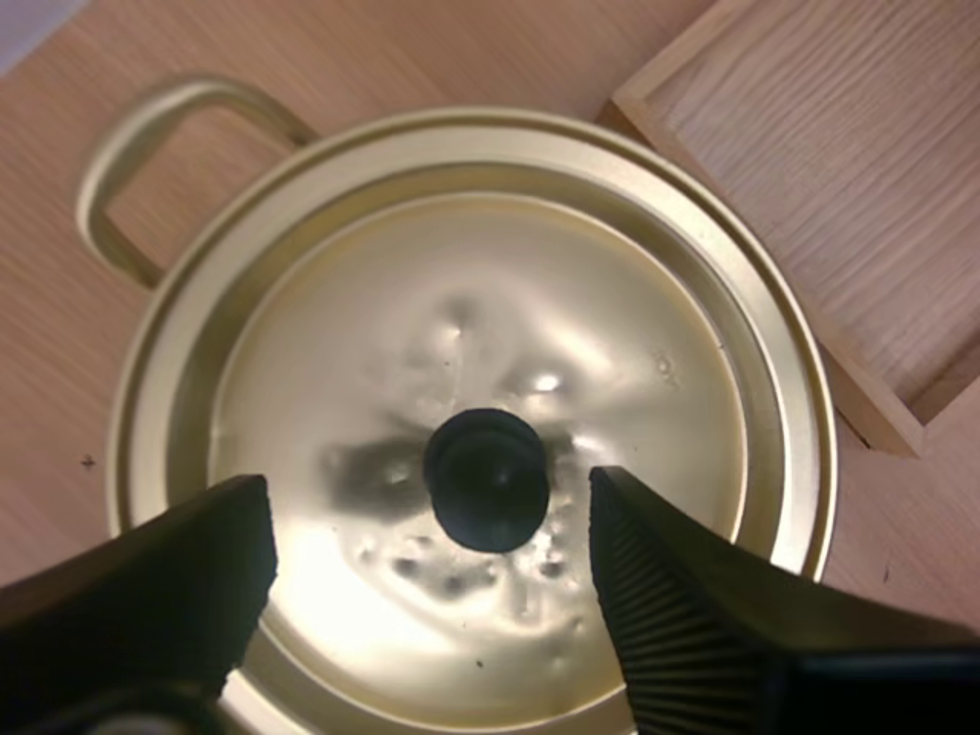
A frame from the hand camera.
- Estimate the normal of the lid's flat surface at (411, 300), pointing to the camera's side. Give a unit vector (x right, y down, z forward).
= (0.06, 0.01, -1.00)
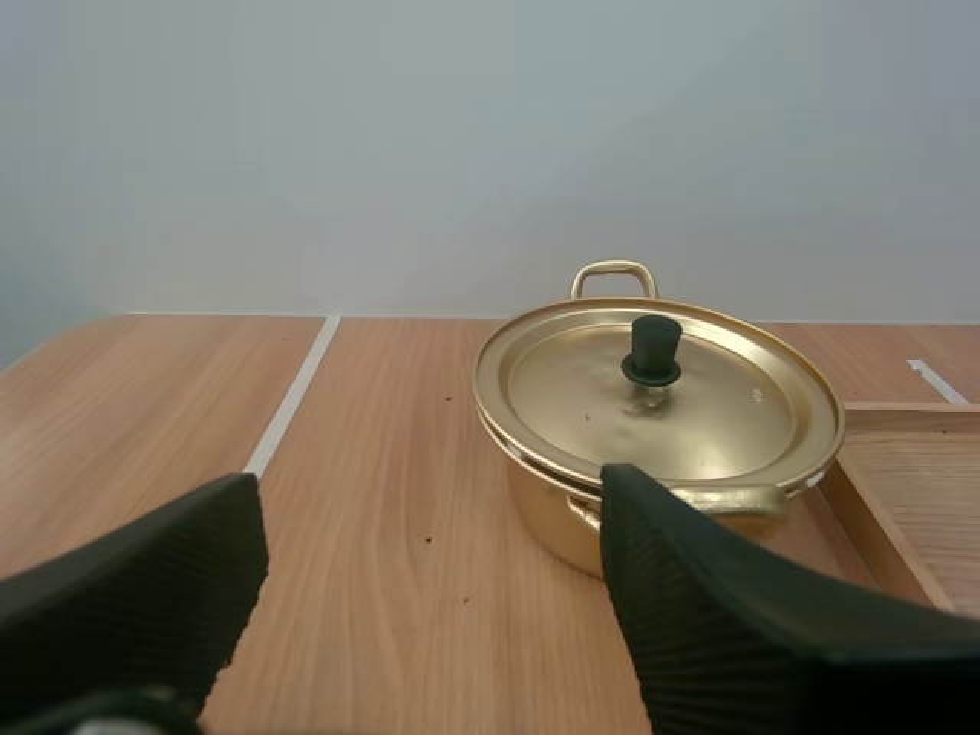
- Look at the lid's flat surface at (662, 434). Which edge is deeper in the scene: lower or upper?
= The upper edge
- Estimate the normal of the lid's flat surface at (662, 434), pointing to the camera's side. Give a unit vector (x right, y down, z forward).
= (0.00, -0.85, -0.52)
